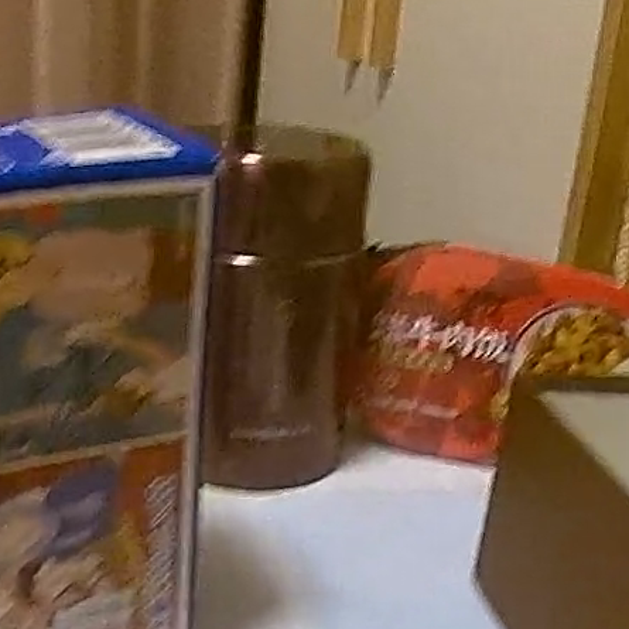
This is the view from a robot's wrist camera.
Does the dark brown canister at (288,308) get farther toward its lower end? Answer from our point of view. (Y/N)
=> Y
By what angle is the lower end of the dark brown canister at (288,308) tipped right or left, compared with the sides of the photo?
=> 4 degrees left
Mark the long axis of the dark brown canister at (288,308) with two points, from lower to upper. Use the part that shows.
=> (276,492) and (301,126)
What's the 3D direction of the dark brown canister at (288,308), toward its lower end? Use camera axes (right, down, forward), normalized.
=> x=-0.07, y=0.97, z=0.24
